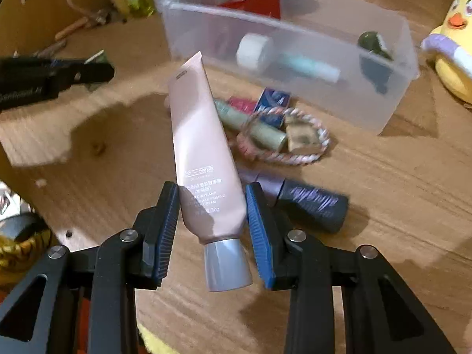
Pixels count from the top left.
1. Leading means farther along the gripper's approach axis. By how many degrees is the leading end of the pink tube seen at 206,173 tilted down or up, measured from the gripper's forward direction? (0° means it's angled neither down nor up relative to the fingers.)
up by 40°
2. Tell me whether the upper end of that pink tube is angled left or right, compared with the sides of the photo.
left
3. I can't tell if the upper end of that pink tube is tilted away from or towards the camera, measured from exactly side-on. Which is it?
away from the camera
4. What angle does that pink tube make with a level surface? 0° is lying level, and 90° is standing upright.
8°
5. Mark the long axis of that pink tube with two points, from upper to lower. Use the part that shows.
183,55 and 231,289
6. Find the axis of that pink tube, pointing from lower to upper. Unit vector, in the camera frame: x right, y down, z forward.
[-0.24, -0.89, 0.38]
